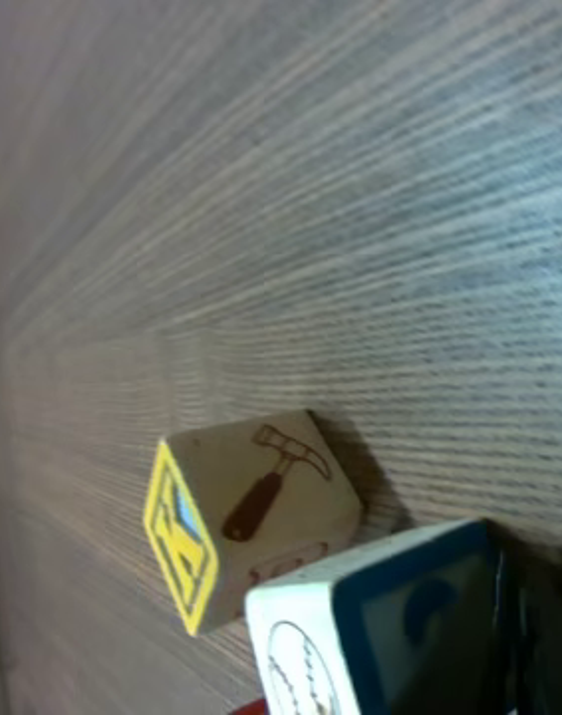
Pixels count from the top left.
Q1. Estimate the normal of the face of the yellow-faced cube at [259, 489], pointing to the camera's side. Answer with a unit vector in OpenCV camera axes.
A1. x=0.24, y=-0.70, z=-0.67

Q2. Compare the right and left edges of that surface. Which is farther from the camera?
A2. The right edge

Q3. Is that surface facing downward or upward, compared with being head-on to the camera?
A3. Upward

